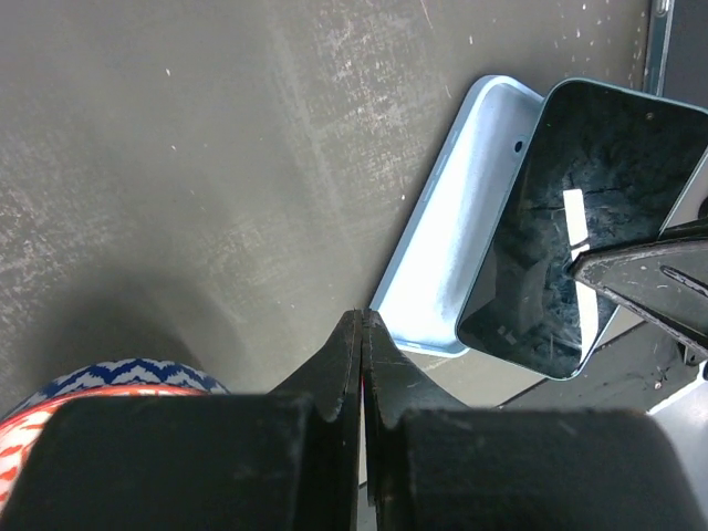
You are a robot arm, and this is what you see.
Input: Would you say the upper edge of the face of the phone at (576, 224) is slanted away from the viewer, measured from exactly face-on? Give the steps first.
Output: Normal (right, down, forward): x=-0.36, y=0.33, z=-0.87
Result: No.
